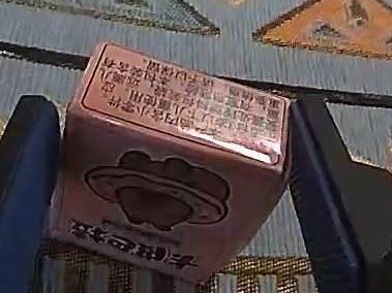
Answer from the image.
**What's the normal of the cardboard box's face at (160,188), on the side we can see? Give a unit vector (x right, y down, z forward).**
[-0.18, 0.79, -0.59]

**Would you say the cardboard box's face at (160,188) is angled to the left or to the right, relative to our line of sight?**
to the left

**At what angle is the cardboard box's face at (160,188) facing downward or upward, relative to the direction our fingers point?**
downward by 21 deg

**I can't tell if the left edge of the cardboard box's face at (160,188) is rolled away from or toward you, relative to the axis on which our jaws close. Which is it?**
away from me

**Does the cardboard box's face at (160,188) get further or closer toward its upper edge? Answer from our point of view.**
closer

